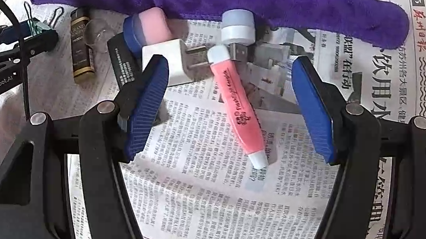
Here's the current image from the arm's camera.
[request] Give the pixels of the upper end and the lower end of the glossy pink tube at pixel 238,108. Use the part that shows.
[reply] 215,46 and 262,168
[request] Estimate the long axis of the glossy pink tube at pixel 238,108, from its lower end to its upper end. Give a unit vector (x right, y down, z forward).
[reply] x=-0.30, y=-0.94, z=0.16
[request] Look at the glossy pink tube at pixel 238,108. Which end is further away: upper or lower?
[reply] upper
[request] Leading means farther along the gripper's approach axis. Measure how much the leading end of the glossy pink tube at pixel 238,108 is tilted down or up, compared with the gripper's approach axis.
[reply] 38 degrees up
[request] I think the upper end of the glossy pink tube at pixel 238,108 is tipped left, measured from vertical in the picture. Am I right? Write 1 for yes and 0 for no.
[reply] 1
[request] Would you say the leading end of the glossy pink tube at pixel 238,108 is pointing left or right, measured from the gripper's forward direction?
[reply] left
